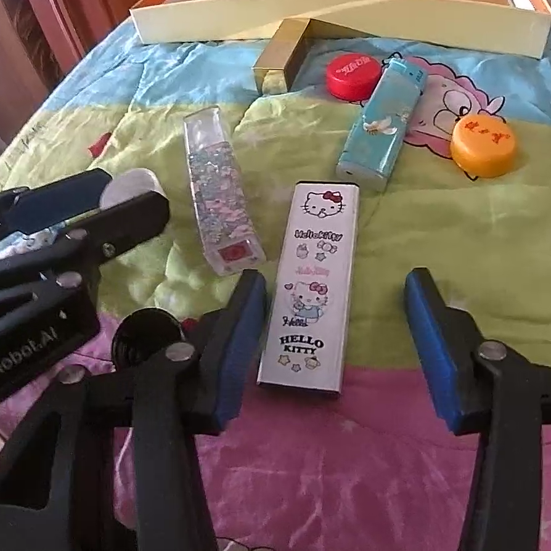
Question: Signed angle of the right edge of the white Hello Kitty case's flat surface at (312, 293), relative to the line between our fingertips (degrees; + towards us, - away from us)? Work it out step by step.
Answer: Normal (right, down, forward): x=-0.22, y=-0.42, z=-0.88
Line between the fingertips: x=0.99, y=0.02, z=-0.16
Result: 5

